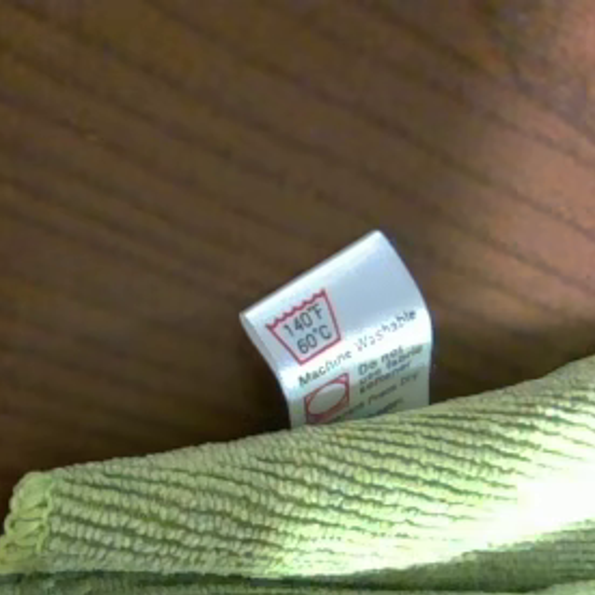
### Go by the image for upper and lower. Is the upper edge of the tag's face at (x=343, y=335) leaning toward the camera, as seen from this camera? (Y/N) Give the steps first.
Normal (right, down, forward): [0.57, 0.19, -0.80]
Result: Y

